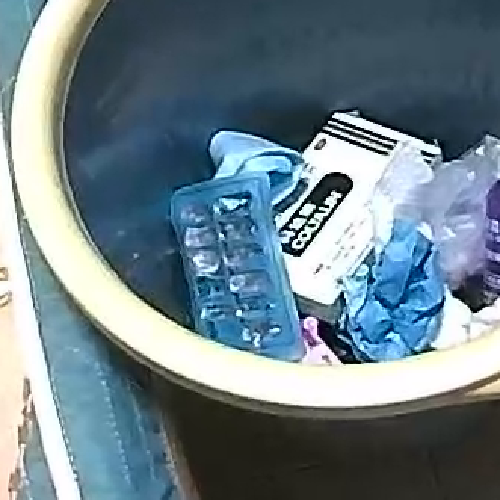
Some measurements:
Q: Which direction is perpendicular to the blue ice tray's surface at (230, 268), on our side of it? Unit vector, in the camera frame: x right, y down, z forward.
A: x=-0.44, y=0.01, z=-0.90
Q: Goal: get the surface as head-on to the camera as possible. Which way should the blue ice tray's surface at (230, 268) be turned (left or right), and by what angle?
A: Turn it right by 27 degrees
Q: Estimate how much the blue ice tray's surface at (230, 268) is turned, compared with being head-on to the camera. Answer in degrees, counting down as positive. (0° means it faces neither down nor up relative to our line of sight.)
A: 2
